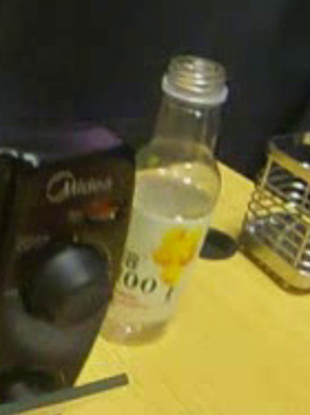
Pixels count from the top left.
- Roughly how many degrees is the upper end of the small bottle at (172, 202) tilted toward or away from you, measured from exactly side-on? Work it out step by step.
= Ends: upper (198, 57); lower (129, 344)
Axis, lower to upper (right, down, forward): [0.20, -0.95, -0.26]
Result: Toward by 15 deg
